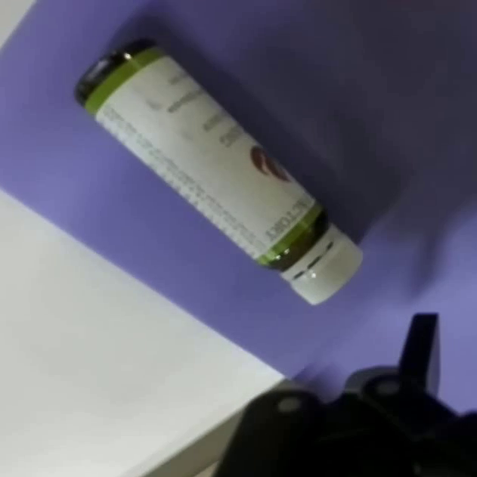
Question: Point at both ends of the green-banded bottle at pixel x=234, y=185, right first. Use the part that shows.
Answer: x=342, y=286 and x=99, y=60

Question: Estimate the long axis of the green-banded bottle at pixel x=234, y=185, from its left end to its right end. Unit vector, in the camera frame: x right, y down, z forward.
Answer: x=0.72, y=0.69, z=0.07

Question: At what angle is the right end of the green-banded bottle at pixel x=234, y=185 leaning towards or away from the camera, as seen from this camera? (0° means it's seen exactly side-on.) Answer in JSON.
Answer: {"direction": "none", "degrees": 0}

